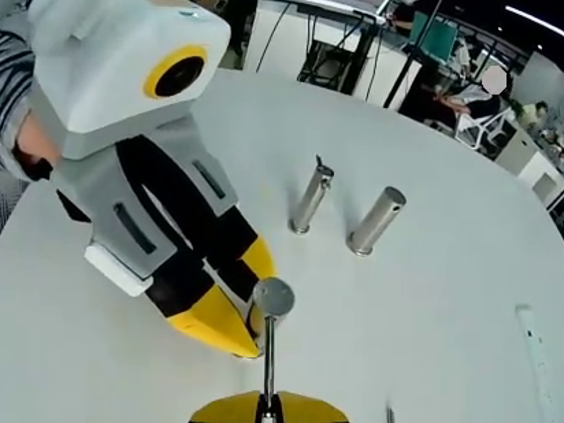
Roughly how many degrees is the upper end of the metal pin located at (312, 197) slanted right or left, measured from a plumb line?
1° right
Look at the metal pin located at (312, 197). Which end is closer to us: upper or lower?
the upper end
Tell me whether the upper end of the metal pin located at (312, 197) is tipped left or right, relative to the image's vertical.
right
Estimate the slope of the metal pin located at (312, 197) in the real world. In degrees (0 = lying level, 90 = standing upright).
88°
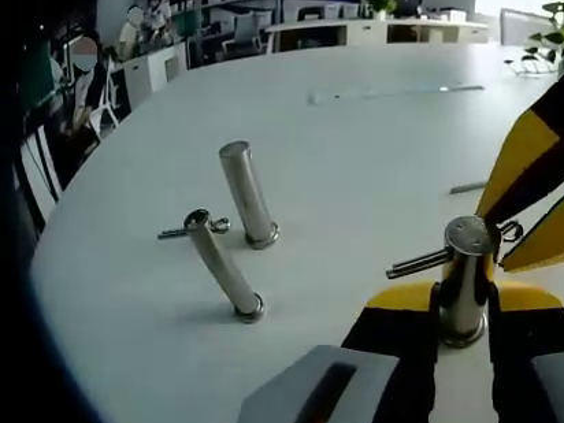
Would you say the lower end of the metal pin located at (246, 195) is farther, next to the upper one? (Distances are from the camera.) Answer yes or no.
yes
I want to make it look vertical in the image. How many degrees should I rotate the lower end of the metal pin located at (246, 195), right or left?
turn it 19° left
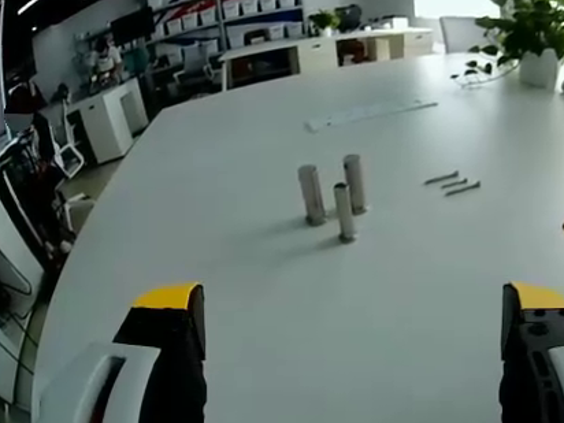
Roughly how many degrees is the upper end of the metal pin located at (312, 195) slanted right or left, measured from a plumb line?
1° left
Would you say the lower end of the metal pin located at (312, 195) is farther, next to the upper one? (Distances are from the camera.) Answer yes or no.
yes
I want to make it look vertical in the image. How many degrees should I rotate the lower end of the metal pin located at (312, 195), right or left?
turn it 12° left
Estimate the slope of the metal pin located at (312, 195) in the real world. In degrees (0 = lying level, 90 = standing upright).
87°
